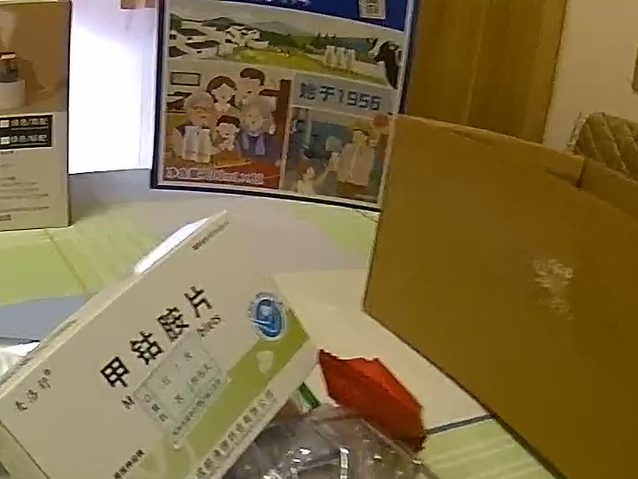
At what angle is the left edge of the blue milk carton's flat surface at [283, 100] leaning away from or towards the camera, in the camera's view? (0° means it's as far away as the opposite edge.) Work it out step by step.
Normal (right, down, forward): x=0.24, y=0.34, z=-0.91
Result: Towards by 12 deg
